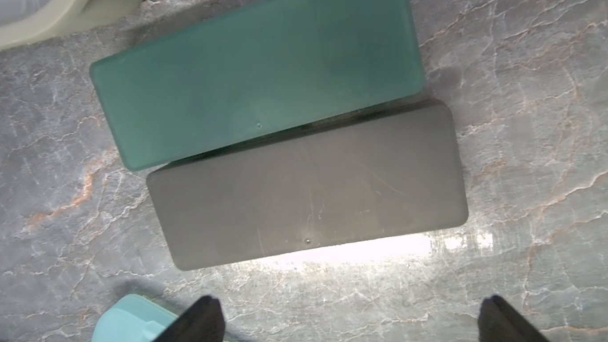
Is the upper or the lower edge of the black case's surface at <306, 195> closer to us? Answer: The upper edge
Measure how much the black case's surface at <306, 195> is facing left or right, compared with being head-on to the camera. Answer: 15 degrees left
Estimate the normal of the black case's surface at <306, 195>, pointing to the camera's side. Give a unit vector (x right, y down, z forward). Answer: (-0.26, 0.28, -0.92)
